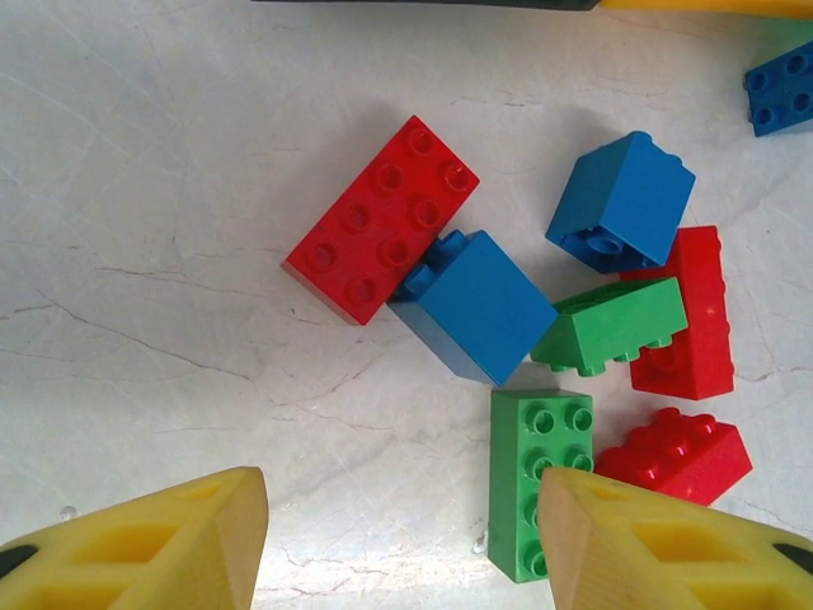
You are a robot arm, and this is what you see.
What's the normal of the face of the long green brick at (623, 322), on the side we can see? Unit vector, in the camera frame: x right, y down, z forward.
x=0.32, y=-0.03, z=-0.95

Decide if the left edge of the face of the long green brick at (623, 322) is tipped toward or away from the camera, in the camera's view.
Toward the camera

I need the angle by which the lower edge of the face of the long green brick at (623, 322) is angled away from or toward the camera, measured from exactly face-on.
0°

